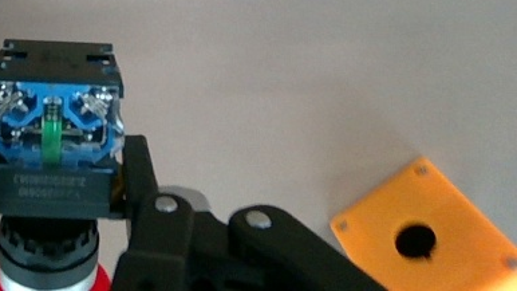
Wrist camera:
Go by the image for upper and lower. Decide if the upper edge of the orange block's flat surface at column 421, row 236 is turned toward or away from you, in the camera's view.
away
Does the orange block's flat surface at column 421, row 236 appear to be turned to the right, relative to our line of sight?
no
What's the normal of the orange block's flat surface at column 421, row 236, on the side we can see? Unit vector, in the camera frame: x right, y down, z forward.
(-0.55, -0.52, -0.65)
